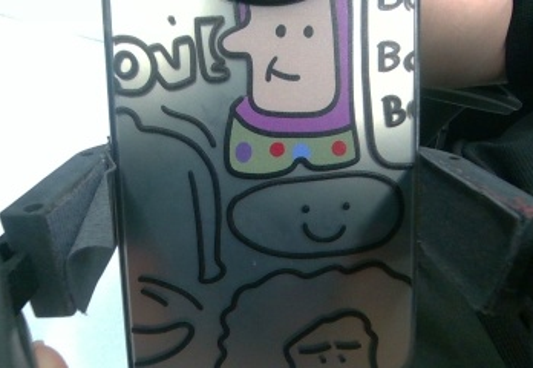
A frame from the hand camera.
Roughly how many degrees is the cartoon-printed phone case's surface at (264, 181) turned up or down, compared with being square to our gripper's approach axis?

12 degrees up.

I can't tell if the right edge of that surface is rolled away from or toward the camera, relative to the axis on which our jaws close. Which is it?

Away.

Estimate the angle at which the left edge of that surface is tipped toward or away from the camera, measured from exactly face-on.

11 degrees toward.

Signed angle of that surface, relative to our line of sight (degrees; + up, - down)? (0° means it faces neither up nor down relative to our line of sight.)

-5

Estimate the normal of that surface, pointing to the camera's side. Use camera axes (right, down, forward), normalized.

(0.20, 0.10, -0.97)

